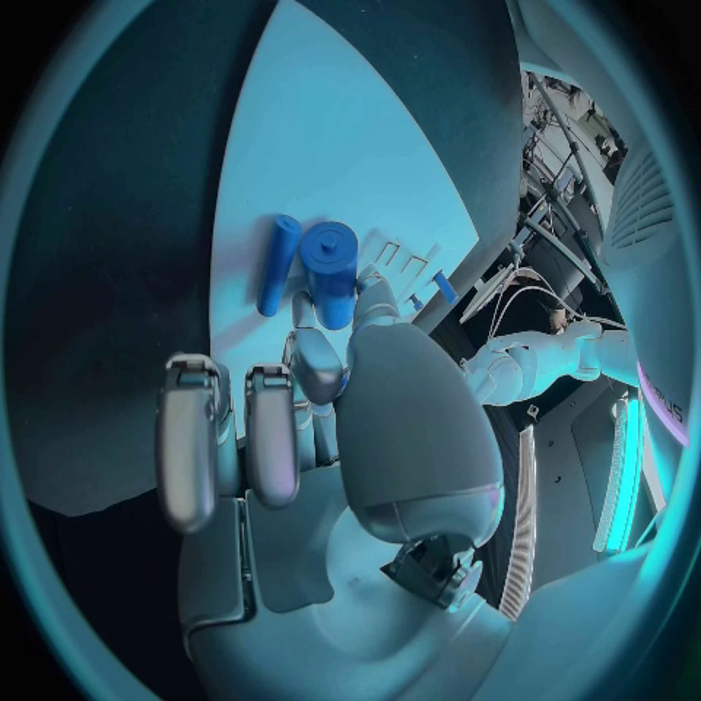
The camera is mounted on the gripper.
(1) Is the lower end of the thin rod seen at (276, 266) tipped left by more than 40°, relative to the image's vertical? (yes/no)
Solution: no
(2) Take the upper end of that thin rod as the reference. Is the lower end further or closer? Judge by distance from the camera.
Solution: further
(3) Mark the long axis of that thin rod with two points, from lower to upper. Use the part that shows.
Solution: (264, 315) and (291, 218)
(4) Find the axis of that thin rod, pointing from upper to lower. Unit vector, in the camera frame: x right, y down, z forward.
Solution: (-0.50, 0.58, 0.65)
